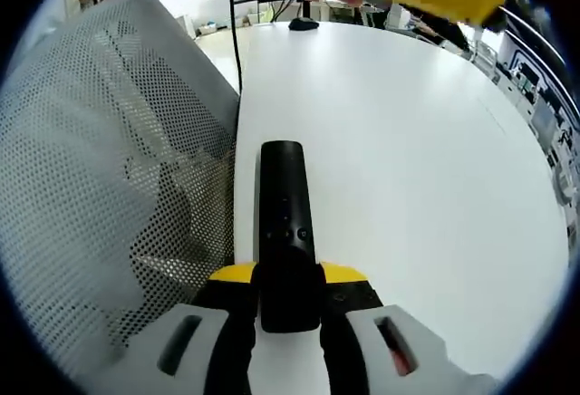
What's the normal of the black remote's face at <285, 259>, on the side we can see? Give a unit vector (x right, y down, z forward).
(-0.05, -0.44, -0.90)
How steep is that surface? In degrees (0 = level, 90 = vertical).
1 degree
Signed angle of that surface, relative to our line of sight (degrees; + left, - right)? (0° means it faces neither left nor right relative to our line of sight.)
4
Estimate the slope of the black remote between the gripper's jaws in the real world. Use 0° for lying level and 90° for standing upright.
0 degrees
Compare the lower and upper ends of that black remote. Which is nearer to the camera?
lower
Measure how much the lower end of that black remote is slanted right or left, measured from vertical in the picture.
right by 3 degrees
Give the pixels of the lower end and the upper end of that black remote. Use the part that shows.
<289, 332> and <280, 141>
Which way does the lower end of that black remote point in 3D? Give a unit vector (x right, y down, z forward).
(0.05, 0.90, -0.44)
